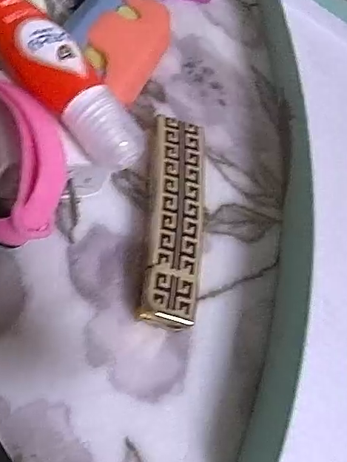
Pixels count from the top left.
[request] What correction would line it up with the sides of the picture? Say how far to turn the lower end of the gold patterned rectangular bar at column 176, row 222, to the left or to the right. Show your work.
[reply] Ends: lower column 164, row 327; upper column 176, row 117
Result: Turn it right by 3°.
